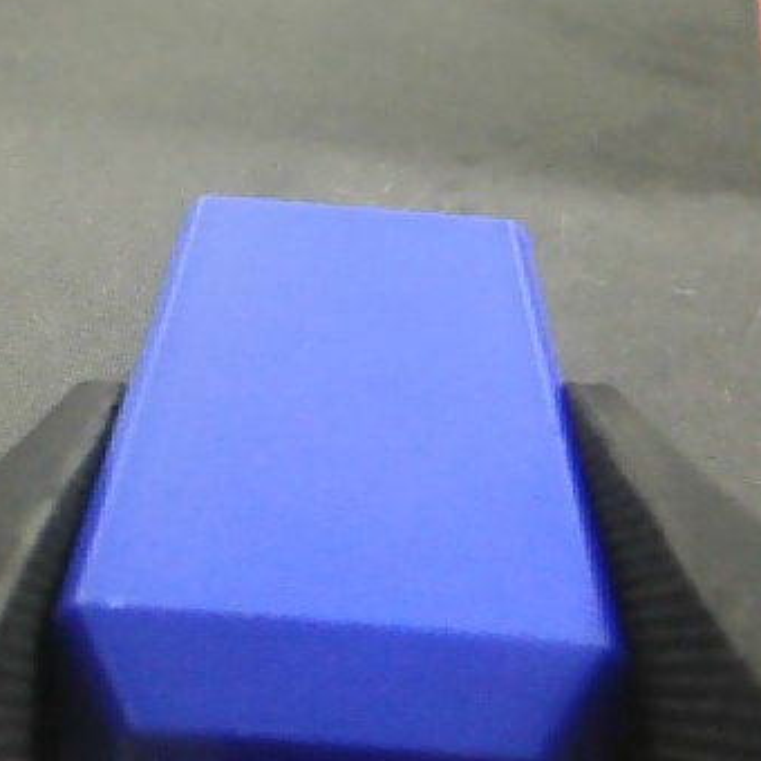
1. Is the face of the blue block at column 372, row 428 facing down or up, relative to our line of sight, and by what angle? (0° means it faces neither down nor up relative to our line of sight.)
54° up
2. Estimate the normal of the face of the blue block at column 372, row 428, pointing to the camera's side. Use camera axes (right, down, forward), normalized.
x=0.10, y=-0.83, z=-0.55
